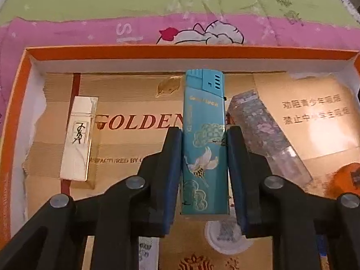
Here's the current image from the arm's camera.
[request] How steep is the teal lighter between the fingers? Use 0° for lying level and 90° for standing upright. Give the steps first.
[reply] Ends: upper (204, 69); lower (205, 215)
Axis, lower to upper (right, down, forward): x=0.04, y=-0.92, z=0.38
Up: x=0.09, y=-0.37, z=-0.92
Result: 0 deg.
